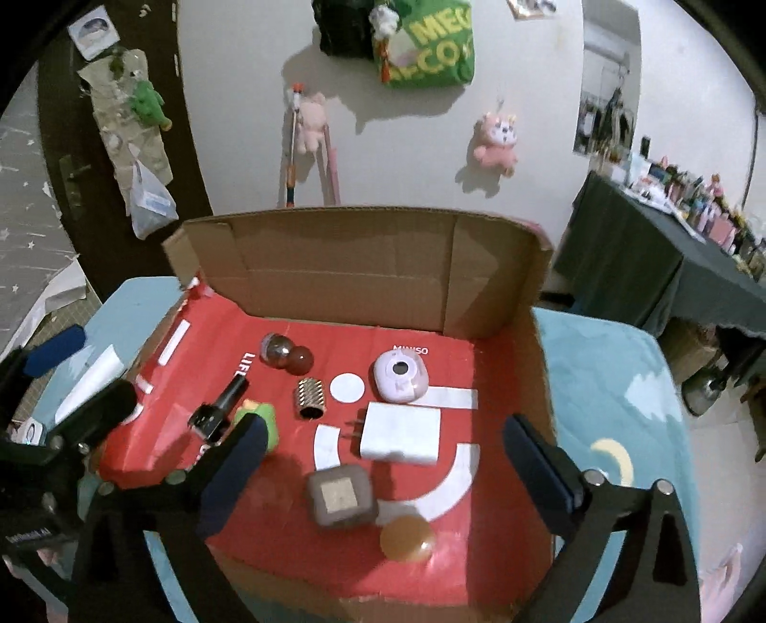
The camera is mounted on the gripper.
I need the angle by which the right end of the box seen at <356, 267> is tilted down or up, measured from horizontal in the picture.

5° down

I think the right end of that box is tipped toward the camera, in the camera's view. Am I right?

Yes

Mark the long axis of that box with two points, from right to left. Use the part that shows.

<548, 294> and <163, 260>

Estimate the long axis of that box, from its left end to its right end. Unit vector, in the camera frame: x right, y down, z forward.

x=0.98, y=0.12, z=-0.14

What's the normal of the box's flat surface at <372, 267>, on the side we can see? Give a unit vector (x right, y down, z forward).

x=-0.19, y=0.67, z=-0.72

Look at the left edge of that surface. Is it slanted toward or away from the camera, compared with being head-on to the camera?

Away

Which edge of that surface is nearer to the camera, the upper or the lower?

Upper

